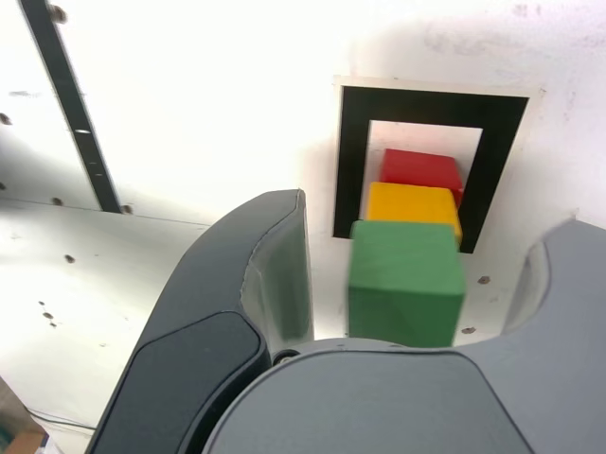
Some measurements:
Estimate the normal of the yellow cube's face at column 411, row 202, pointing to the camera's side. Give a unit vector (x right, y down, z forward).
(-0.04, -0.80, -0.60)
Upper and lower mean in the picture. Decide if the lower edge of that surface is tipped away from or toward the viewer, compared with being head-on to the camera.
toward
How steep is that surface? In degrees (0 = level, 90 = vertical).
89°
